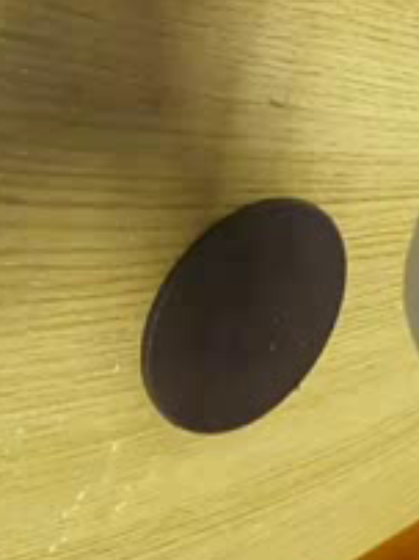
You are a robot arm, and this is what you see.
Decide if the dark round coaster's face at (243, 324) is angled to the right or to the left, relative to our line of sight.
To the right.
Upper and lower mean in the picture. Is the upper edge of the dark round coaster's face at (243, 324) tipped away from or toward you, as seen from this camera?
Toward me.
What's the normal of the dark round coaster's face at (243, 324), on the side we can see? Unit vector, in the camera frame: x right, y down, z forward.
[0.64, 0.45, -0.63]
